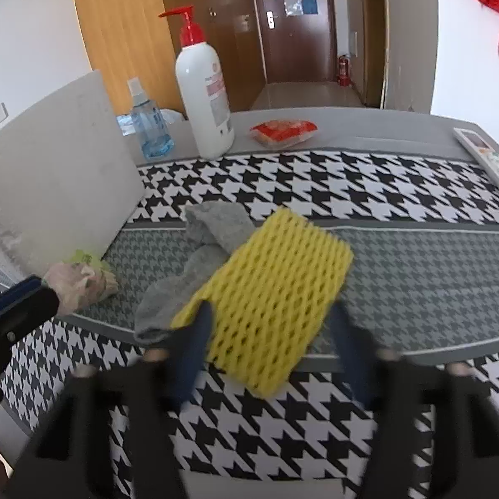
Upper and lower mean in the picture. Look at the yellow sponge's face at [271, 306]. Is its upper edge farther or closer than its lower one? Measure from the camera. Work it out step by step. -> Normal (right, down, forward): x=0.11, y=-0.48, z=-0.87
Result: farther
